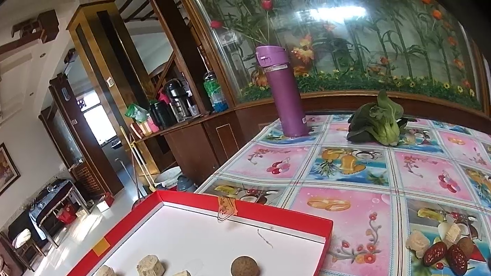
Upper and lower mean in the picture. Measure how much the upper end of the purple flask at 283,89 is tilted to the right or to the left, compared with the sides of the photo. 18° to the left
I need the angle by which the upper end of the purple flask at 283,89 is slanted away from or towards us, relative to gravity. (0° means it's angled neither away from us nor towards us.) 1° towards us
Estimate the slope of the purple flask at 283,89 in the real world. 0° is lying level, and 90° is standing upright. 86°
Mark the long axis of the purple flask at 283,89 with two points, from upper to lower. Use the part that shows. 265,43 and 296,137
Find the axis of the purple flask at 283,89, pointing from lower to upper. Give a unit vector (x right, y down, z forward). [-0.31, -0.91, -0.27]
